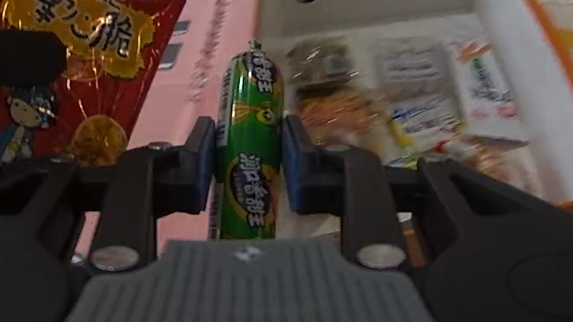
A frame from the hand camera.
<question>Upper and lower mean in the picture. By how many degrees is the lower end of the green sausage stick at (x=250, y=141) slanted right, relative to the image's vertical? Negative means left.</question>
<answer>-4</answer>
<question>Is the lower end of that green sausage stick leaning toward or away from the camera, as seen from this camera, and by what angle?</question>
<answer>27° toward the camera.</answer>
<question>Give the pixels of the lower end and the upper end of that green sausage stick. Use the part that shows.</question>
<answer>(x=243, y=241) and (x=256, y=40)</answer>
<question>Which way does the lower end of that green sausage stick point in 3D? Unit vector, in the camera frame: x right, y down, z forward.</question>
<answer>(-0.01, 0.92, -0.39)</answer>
